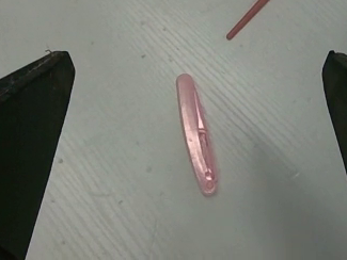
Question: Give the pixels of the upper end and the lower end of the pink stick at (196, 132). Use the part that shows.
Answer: (182, 74) and (210, 195)

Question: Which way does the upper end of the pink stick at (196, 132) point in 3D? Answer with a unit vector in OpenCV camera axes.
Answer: (-0.22, -0.97, 0.12)

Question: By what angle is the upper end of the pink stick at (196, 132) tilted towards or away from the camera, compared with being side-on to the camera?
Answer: Away by 6 deg

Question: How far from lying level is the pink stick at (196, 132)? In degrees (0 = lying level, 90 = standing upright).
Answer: 1 deg

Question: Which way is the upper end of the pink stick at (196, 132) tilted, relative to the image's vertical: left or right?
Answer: Left

